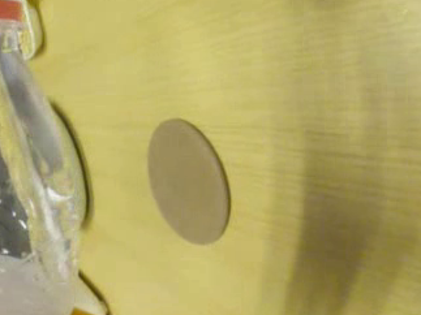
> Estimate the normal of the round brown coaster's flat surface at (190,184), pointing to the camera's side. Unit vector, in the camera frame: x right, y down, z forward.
x=-0.77, y=0.26, z=-0.58
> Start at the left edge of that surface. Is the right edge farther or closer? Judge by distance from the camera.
closer
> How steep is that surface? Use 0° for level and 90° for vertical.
1°
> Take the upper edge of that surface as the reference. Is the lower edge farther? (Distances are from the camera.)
yes
